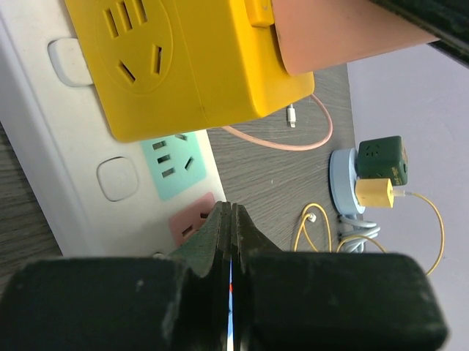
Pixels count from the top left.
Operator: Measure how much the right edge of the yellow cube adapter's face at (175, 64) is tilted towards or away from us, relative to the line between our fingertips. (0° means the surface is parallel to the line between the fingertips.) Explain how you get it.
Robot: Normal (right, down, forward): [-0.45, 0.38, -0.81]
Line between the fingertips: [1.00, 0.00, 0.01]
Result: 27 degrees towards
